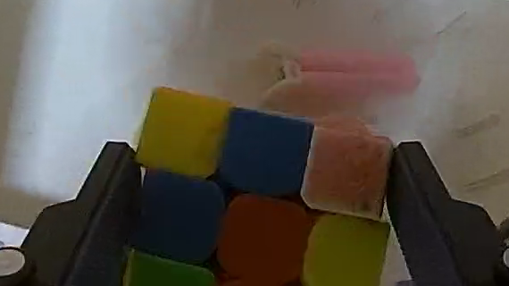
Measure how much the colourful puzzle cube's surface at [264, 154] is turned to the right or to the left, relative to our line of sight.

0°.

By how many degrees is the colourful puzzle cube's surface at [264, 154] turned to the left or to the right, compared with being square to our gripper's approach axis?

To the left by 2°.

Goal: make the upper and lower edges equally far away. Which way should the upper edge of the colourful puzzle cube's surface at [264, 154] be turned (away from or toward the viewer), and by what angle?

Turn it toward the viewer by 6°.

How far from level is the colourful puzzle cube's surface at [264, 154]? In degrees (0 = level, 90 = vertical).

24°.

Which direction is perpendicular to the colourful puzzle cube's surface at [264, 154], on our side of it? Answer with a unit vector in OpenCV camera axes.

x=-0.02, y=-0.13, z=-0.99

